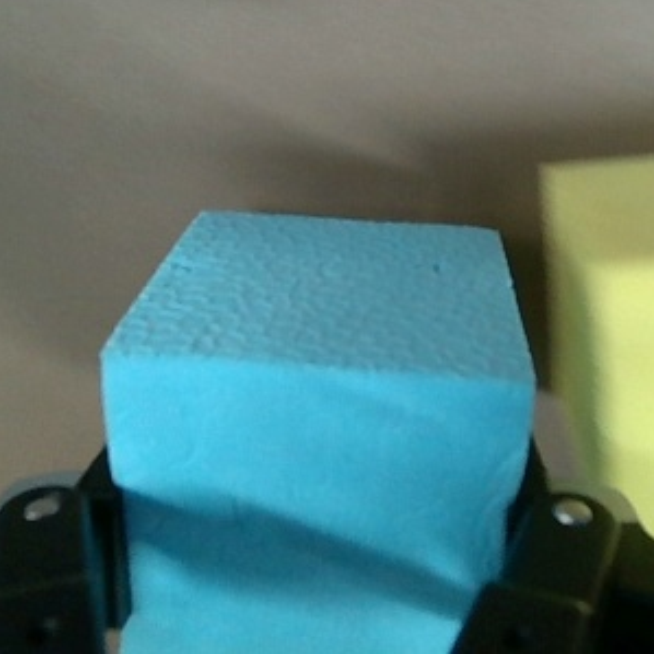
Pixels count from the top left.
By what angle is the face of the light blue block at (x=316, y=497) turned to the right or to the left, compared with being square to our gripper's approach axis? Left by 1°
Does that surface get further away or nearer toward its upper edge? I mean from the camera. Nearer
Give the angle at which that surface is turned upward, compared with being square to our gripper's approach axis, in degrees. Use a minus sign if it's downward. -10
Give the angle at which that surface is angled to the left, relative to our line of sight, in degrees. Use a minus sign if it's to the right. 6
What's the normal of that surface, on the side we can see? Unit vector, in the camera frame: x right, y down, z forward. x=-0.08, y=0.46, z=-0.88
